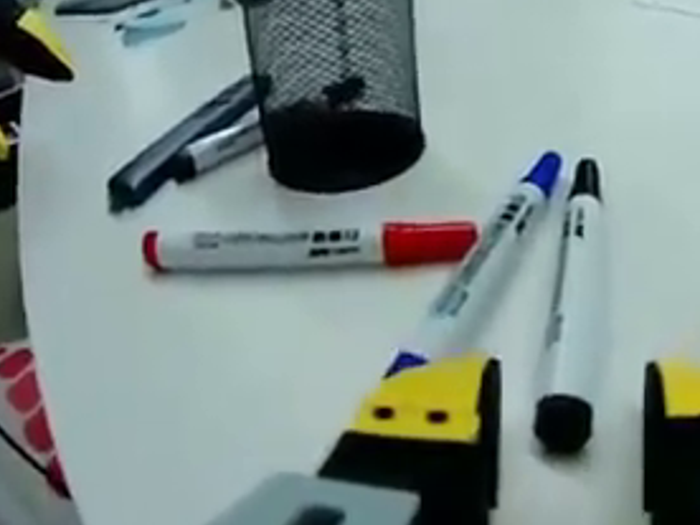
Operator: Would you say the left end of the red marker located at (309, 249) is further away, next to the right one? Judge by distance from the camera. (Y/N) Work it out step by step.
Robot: Ends: left (142, 251); right (479, 238)
Axis, right to left (right, down, forward): x=-0.98, y=0.07, z=0.19
Result: Y
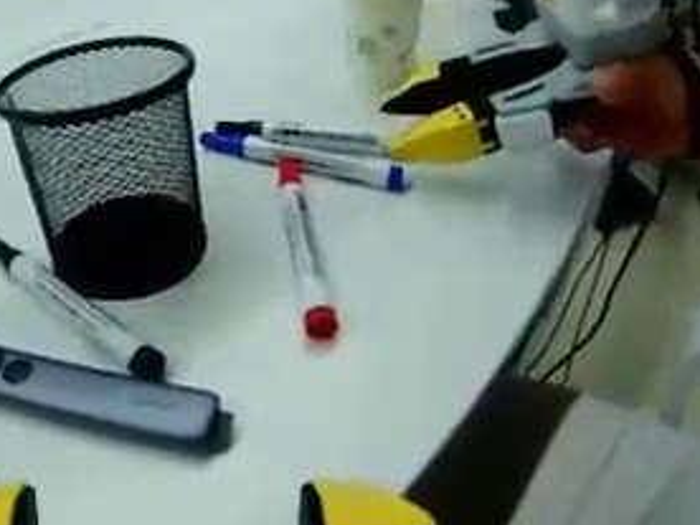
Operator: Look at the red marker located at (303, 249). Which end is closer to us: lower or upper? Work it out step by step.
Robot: Ends: upper (282, 158); lower (322, 340)
Axis, lower to upper (right, down, forward): x=-0.21, y=-0.66, z=0.72
Result: Lower
